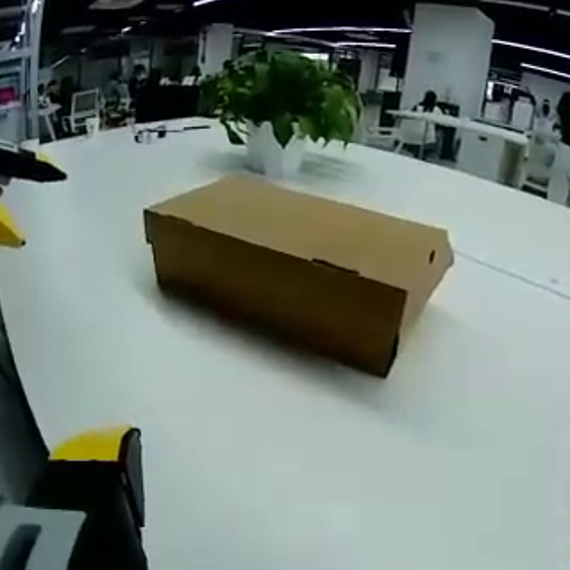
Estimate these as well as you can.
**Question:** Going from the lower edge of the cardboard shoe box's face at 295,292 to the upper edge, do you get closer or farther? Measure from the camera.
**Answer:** Closer.

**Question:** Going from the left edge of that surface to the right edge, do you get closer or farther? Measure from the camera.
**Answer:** Closer.

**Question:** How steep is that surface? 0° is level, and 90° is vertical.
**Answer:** 88°.

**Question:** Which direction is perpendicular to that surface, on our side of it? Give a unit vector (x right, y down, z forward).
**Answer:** [-0.54, 0.46, -0.70]

